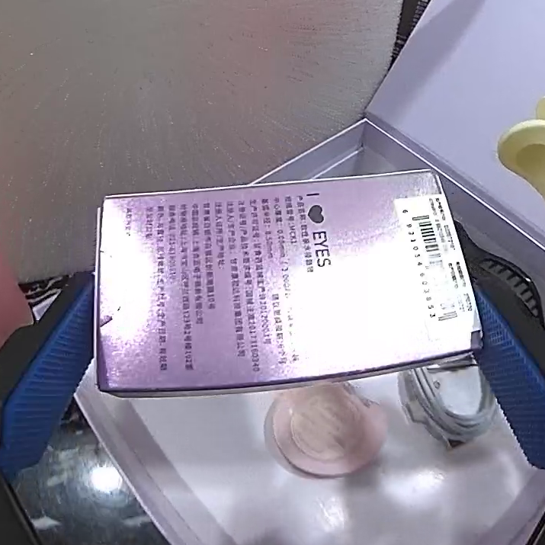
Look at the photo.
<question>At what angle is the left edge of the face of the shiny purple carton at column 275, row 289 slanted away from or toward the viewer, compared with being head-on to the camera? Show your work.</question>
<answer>Normal (right, down, forward): (0.02, -0.28, -0.96)
Result: 2 degrees toward.</answer>
